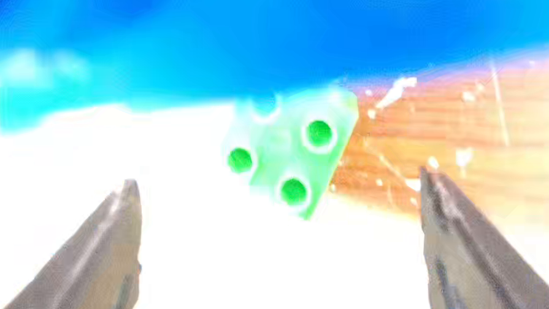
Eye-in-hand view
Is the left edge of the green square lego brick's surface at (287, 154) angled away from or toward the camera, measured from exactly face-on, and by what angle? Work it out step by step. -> Normal (right, down, forward): x=-0.15, y=0.35, z=-0.93
Result: 7 degrees away
